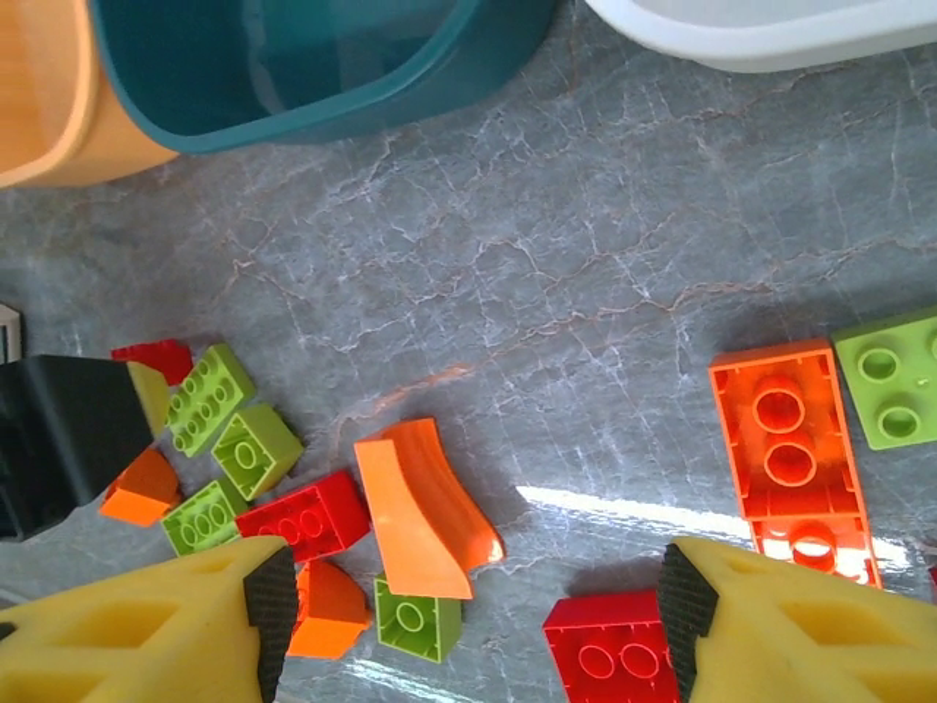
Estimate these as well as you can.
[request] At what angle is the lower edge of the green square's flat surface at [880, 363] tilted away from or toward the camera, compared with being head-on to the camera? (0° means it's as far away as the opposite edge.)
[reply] Away from the camera by 8 degrees.
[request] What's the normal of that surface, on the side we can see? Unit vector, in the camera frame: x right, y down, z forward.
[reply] [-0.46, 0.11, -0.88]
